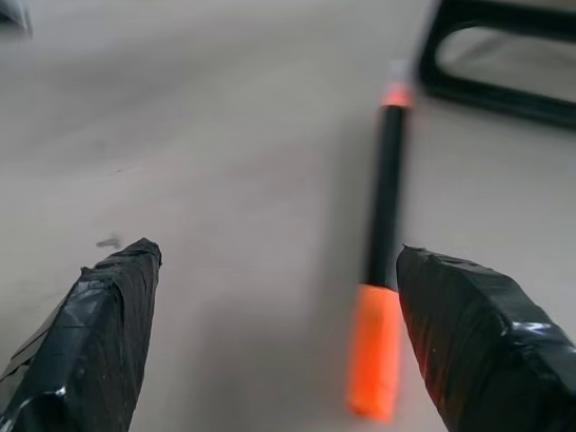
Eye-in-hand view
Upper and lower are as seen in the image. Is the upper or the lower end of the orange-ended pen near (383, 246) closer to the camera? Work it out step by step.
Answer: Ends: upper (396, 76); lower (368, 418)
Axis, lower to upper (right, down, forward): x=0.20, y=-0.75, z=0.64
Result: Lower.
